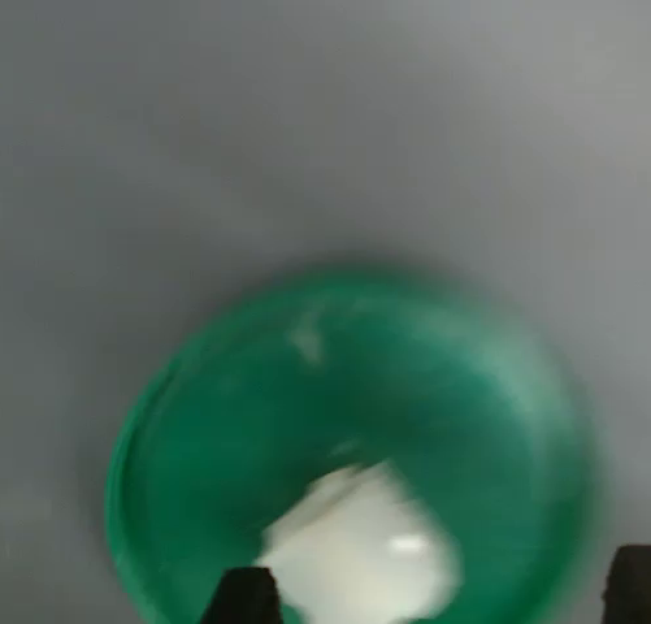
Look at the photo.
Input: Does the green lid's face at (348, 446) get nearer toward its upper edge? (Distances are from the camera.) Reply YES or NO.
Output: YES
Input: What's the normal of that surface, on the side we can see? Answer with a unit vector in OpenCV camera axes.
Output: x=-0.01, y=0.31, z=-0.95
